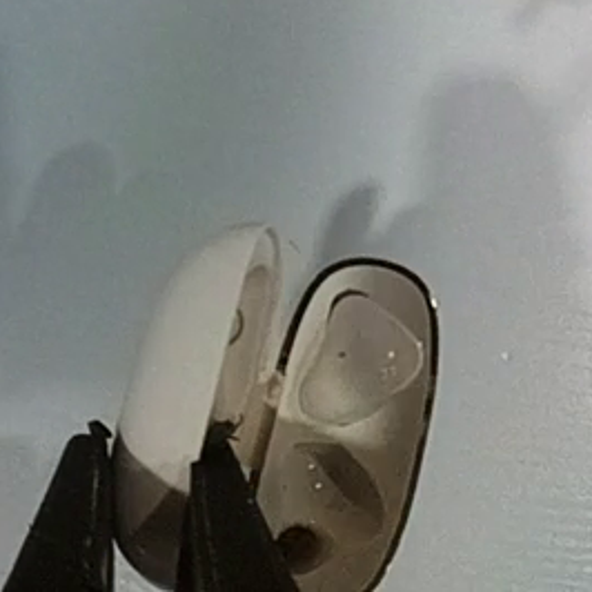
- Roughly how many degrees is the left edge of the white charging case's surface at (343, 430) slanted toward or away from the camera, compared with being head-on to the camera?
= toward by 14°
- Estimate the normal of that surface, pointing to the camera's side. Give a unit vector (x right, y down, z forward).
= (0.18, -0.06, -0.98)
